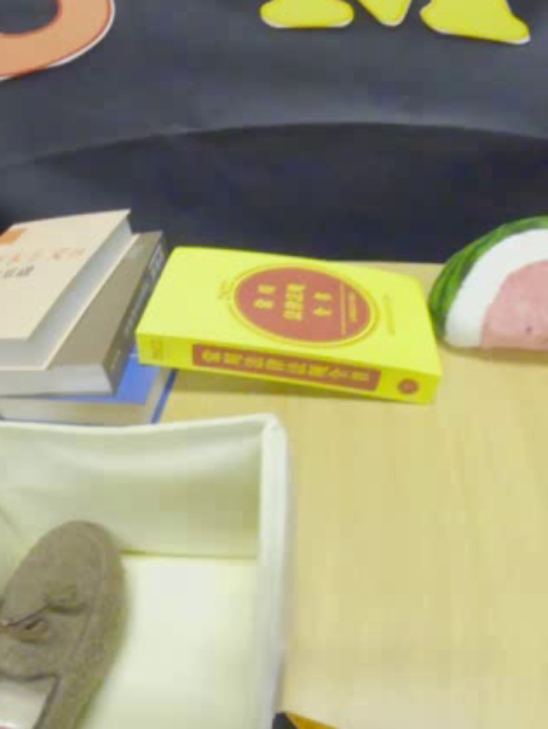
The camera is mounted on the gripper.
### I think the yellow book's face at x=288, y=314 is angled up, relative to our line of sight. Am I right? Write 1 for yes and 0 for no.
1

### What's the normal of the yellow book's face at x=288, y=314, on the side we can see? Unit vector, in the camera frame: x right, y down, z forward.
x=0.13, y=-0.73, z=-0.67

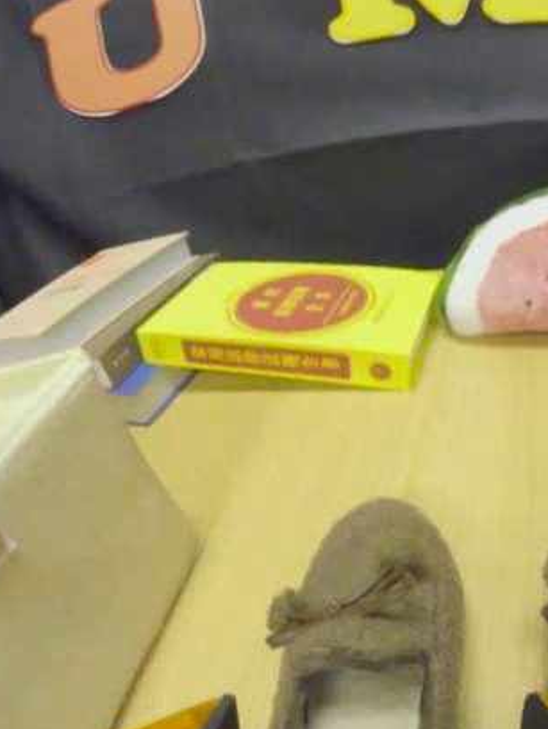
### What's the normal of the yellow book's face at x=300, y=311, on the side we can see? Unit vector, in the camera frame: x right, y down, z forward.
x=-0.12, y=-0.81, z=-0.57

